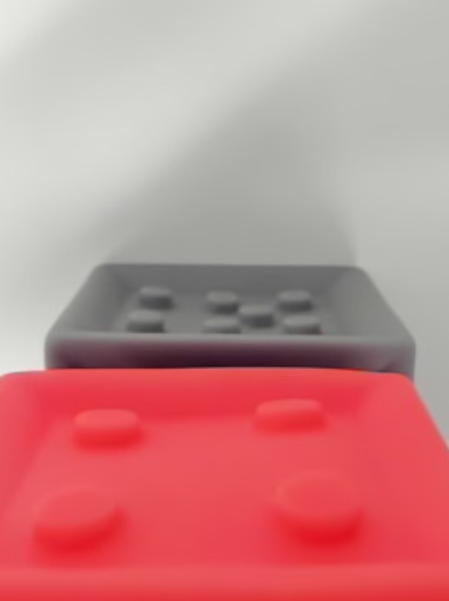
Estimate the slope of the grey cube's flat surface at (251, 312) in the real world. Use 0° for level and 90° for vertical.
89 degrees
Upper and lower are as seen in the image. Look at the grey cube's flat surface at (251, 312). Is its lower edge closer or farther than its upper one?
closer
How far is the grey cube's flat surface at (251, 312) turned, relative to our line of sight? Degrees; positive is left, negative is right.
4
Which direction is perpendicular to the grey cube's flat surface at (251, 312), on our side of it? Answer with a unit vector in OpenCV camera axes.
x=-0.02, y=-0.98, z=-0.22
